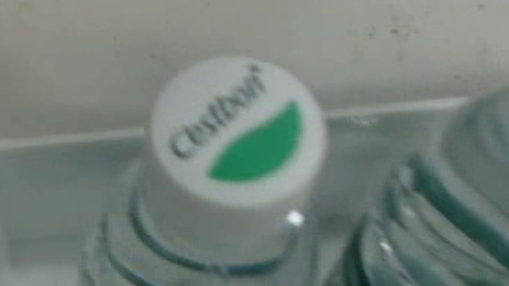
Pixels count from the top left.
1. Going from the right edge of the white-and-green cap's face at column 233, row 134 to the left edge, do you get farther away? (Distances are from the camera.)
nope
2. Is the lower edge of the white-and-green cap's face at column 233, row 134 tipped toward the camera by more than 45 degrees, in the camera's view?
nope
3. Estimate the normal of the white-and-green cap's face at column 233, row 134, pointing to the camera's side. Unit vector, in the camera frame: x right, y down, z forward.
(0.17, -0.49, -0.86)
